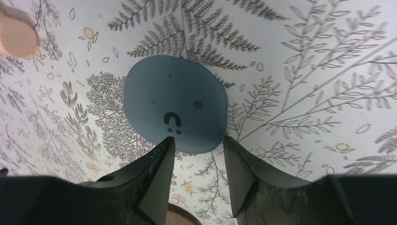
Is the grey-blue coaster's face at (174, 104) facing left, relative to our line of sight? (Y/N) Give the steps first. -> Normal (right, down, forward): x=-0.34, y=0.56, z=-0.76
Result: Y
